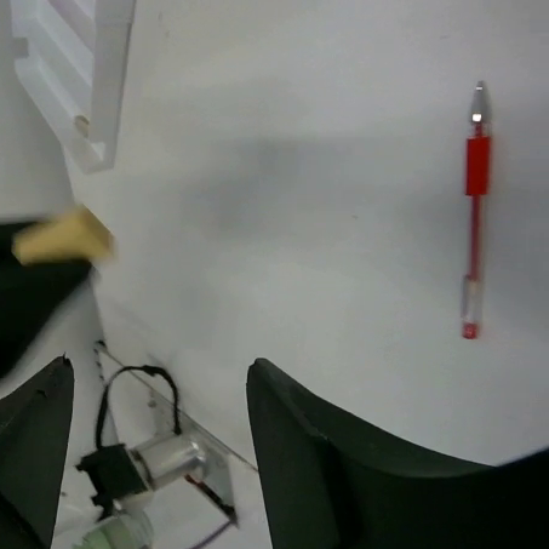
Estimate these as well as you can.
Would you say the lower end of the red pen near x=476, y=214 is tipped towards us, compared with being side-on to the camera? No
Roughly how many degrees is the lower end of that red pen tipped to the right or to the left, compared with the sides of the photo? To the left by 3°
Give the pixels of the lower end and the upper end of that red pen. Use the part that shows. x=471, y=339 and x=482, y=81
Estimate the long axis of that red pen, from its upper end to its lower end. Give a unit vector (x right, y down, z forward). (0.11, 0.93, 0.35)
